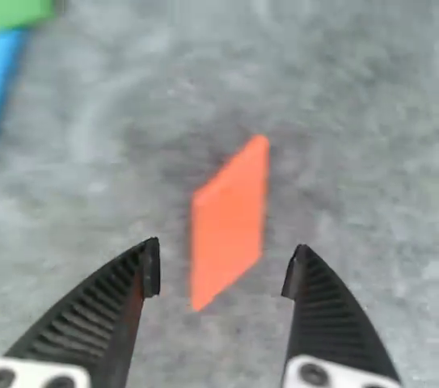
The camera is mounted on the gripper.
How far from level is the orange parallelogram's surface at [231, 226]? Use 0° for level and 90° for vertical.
9°
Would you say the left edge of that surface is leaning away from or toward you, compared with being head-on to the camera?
toward me
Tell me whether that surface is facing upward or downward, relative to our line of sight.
downward
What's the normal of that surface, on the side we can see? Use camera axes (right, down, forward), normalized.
x=0.31, y=0.37, z=-0.88
